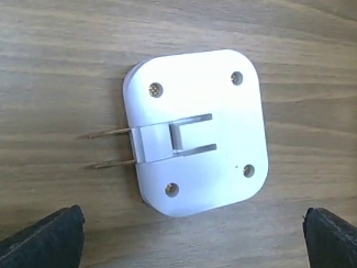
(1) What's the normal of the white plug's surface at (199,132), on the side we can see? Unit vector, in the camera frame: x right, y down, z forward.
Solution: x=0.34, y=0.05, z=-0.94
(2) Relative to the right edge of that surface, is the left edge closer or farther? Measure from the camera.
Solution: Closer
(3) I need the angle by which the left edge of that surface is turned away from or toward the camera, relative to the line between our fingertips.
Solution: 24 degrees toward the camera
